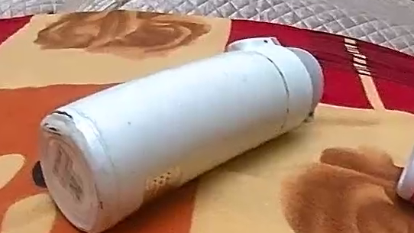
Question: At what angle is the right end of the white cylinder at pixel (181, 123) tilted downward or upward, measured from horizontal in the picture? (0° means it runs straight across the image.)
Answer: up by 26°

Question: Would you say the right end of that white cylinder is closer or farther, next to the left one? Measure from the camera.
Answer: farther

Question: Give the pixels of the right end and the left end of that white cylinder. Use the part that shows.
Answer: (320, 67) and (51, 197)

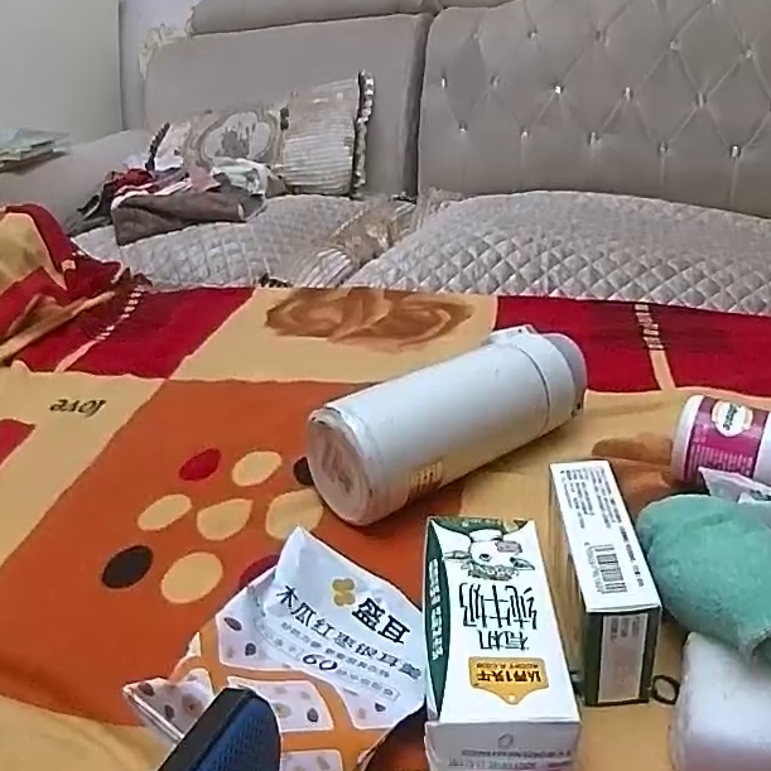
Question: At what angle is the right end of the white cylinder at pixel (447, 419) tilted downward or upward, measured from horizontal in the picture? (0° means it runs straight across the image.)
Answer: up by 25°

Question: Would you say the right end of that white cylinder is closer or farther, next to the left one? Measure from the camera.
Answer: farther

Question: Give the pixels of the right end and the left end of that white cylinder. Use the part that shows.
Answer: (583, 359) and (313, 483)

